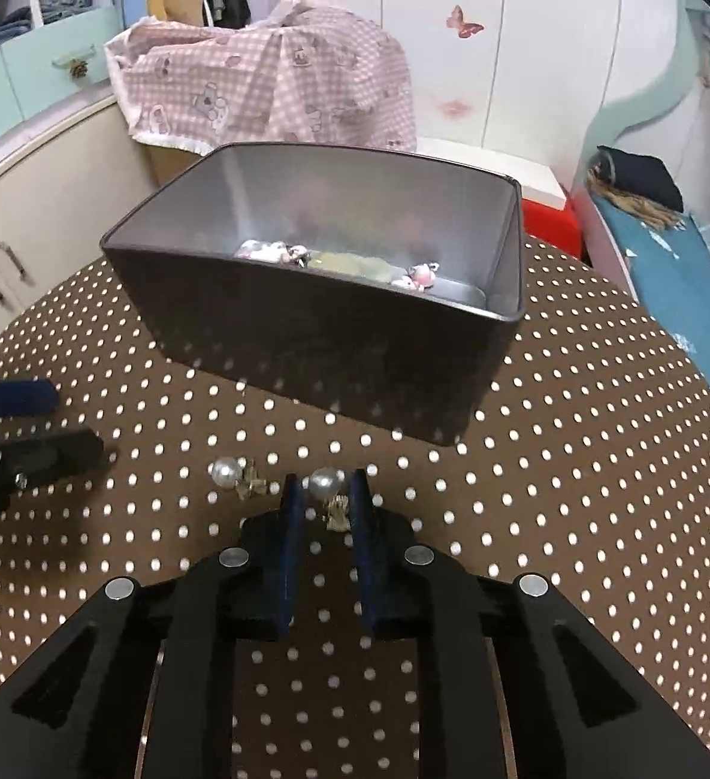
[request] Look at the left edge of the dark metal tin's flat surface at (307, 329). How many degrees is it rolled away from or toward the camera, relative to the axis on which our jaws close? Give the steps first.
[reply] Normal (right, down, forward): [-0.33, 0.78, -0.53]
Line between the fingertips: [1.00, 0.00, 0.09]
Result: 22° away from the camera
